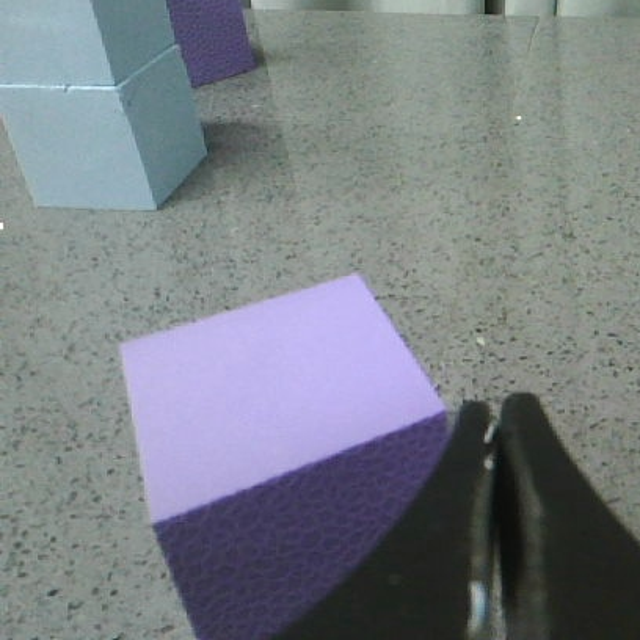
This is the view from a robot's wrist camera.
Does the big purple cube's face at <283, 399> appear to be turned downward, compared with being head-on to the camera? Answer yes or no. no
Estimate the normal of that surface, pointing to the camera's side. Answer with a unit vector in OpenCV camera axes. x=-0.15, y=-0.78, z=-0.60
